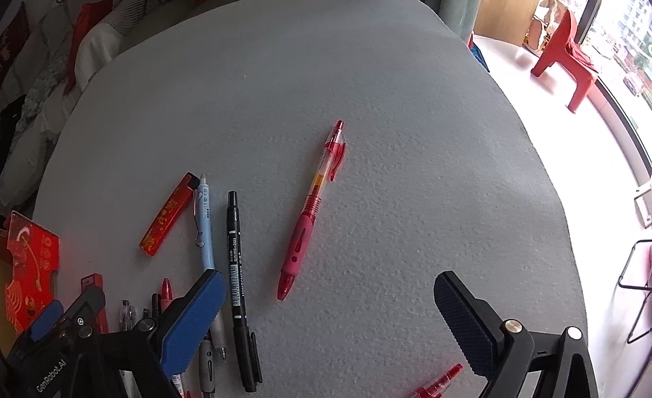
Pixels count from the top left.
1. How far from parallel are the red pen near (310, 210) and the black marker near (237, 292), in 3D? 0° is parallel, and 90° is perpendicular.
28 deg
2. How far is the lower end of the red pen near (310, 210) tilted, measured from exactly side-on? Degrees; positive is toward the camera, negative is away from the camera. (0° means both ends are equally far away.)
24
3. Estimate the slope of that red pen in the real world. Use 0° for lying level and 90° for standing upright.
1 deg
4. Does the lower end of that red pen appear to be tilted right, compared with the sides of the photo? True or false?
false
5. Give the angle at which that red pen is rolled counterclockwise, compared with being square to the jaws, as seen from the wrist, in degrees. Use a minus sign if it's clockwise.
-22
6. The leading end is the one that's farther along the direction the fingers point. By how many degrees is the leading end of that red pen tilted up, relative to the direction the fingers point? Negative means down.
50
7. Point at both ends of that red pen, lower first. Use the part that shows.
(278, 299) and (344, 121)
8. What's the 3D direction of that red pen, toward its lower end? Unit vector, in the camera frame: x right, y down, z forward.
(-0.30, 0.86, -0.41)
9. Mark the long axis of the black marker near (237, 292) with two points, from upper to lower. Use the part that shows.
(232, 191) and (253, 392)
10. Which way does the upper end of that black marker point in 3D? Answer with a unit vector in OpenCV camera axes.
(-0.18, -0.88, 0.44)
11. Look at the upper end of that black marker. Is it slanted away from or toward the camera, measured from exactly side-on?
away from the camera
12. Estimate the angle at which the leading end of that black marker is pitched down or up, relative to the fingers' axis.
up by 49 deg
